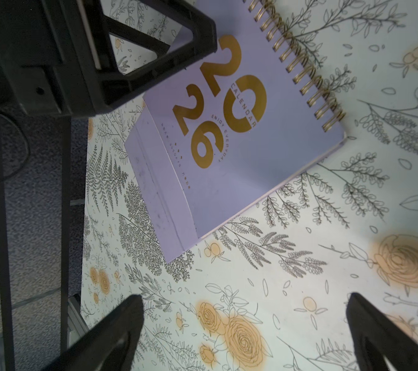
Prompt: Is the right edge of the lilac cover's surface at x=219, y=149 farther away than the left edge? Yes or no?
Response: no

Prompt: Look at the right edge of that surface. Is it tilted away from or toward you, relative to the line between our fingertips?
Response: toward me

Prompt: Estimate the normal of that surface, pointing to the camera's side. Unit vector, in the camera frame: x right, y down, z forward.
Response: [-0.68, 0.09, -0.72]

